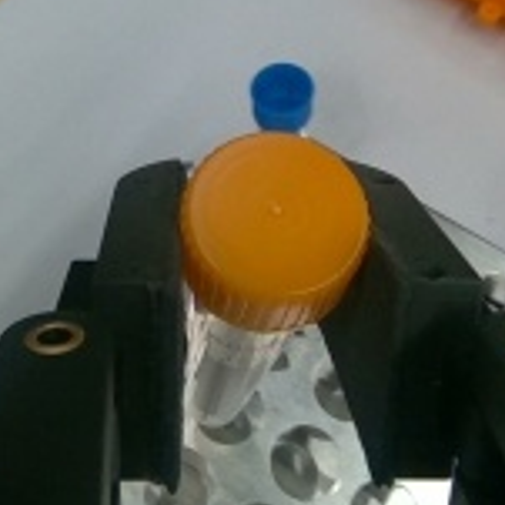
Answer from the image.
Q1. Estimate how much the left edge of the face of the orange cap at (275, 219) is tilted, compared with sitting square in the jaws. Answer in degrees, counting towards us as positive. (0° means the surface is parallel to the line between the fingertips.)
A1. -2

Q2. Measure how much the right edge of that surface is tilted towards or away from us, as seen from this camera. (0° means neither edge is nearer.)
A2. away from us by 5 degrees

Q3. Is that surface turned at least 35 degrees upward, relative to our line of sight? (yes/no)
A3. no

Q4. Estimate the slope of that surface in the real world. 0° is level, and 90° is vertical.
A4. 4 degrees

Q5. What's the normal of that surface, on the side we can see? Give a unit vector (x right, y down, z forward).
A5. x=0.05, y=-0.39, z=-0.92

